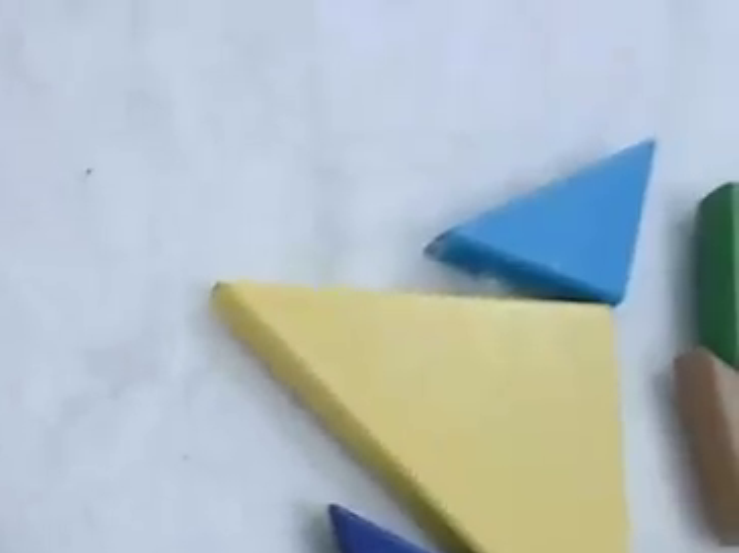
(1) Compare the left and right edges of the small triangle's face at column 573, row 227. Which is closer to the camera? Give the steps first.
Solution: Normal (right, down, forward): (0.33, -0.46, -0.83)
Result: left
